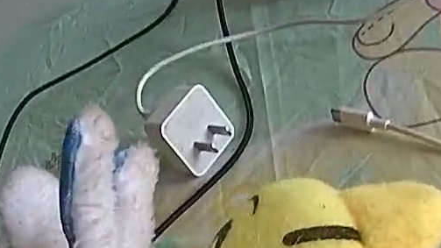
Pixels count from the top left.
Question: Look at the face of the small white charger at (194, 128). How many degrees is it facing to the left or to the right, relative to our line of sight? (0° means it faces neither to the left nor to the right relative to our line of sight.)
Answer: Right by 33°.

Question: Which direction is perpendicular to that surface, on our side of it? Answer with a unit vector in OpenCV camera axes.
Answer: [0.57, 0.04, -0.82]

